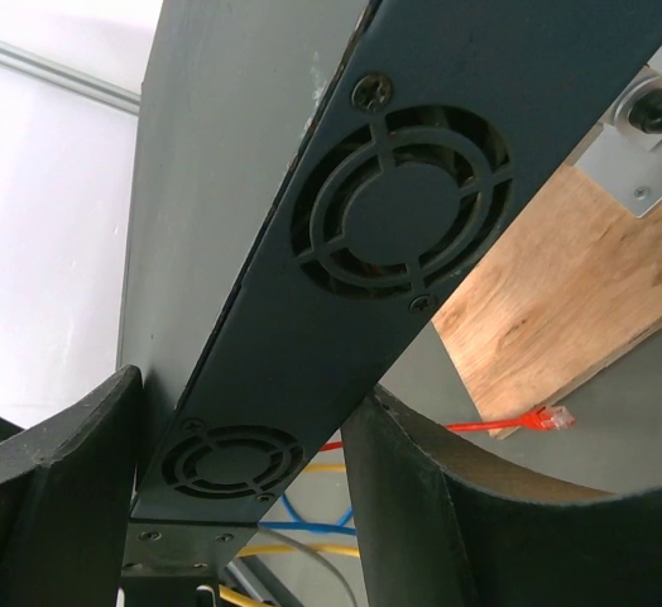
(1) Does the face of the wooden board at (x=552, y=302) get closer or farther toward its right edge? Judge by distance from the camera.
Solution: Closer.
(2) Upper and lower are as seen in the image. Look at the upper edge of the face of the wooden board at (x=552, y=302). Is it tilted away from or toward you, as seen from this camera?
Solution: Away.
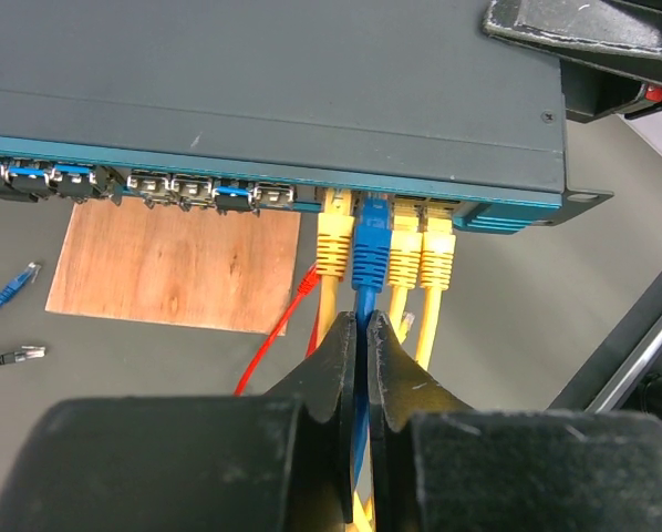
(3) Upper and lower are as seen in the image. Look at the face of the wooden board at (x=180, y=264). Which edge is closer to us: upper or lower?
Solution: Lower.
